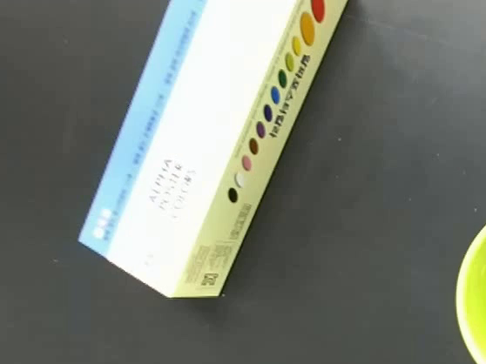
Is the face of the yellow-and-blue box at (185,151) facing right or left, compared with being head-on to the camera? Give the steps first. Normal (right, down, forward): [-0.54, -0.11, -0.83]
Result: left
